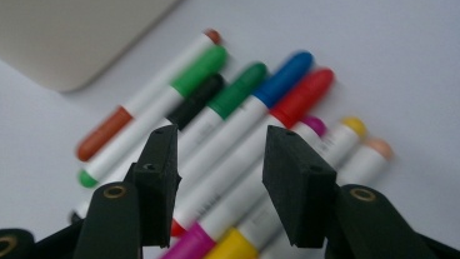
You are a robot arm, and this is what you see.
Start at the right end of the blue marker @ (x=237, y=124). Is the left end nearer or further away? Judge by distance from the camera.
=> nearer
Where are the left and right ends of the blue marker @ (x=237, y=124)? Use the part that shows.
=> (x=170, y=190) and (x=310, y=53)
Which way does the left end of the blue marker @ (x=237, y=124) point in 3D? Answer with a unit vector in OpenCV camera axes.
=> (-0.70, 0.69, -0.17)
